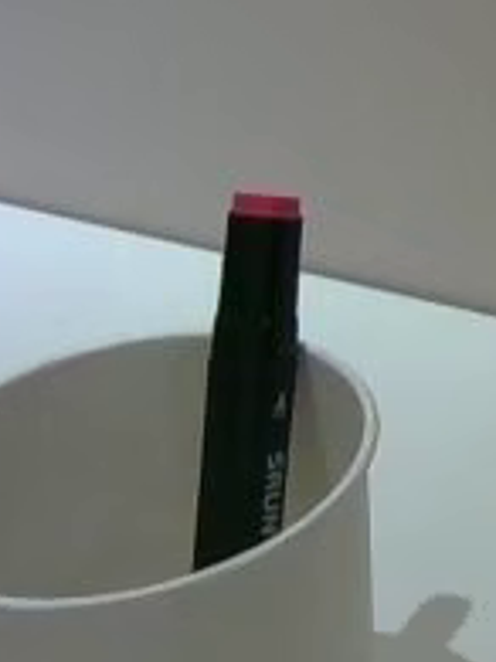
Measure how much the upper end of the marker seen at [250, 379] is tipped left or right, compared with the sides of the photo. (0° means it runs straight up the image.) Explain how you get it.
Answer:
Ends: upper [265, 195]; lower [235, 567]
Result: right by 5°
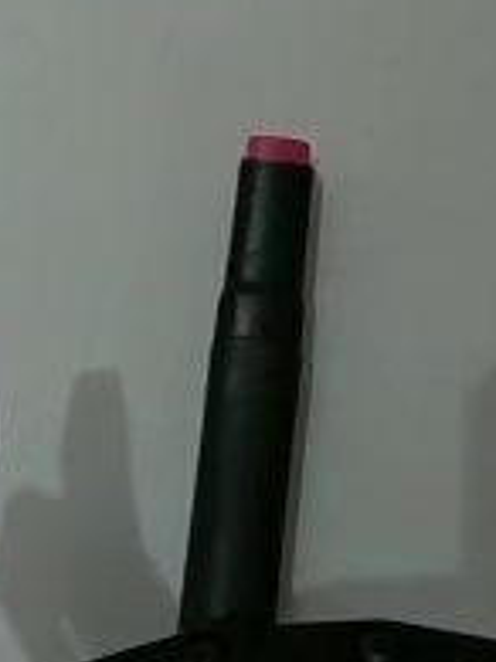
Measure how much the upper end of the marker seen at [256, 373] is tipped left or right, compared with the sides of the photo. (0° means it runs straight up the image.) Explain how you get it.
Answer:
Ends: upper [280, 135]; lower [229, 635]
Result: right by 6°
